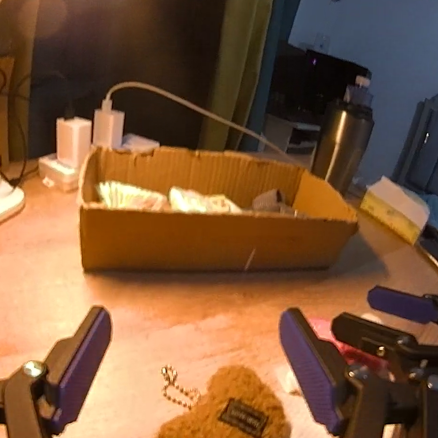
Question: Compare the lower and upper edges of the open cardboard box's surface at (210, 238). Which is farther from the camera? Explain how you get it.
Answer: Normal (right, down, forward): [0.22, 0.66, -0.72]
Result: the lower edge

